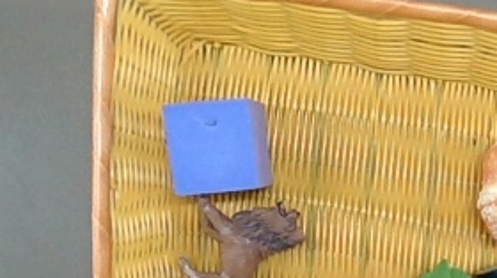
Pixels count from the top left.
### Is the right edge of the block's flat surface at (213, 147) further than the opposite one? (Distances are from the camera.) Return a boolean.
false

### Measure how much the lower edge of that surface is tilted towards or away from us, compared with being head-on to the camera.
towards by 3°

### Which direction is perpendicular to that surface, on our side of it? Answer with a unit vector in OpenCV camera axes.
x=-0.16, y=-0.06, z=-0.99

